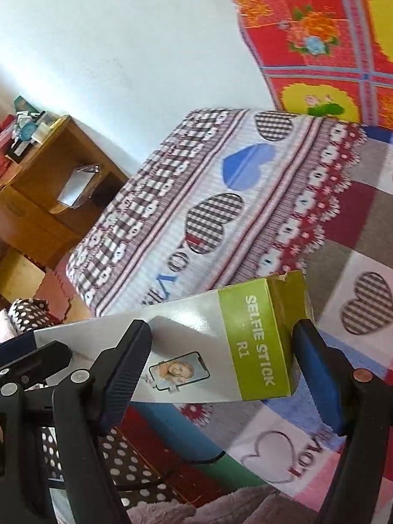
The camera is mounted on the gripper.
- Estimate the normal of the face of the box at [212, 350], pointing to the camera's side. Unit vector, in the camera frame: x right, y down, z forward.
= [-0.46, -0.04, -0.89]
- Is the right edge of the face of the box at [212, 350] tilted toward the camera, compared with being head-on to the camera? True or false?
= true
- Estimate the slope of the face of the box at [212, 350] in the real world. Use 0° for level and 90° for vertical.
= 23 degrees
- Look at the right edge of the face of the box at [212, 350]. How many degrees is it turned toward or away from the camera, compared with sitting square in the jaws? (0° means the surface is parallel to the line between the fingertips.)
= toward the camera by 21 degrees
